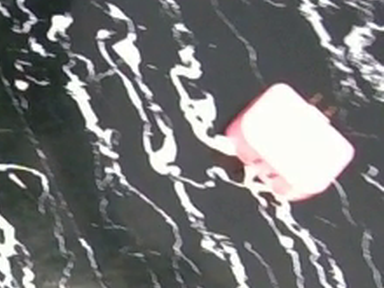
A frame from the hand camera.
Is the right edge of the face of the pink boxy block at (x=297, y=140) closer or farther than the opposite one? farther
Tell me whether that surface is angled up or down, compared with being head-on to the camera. up
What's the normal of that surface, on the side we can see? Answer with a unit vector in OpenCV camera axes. [0.53, -0.38, -0.76]
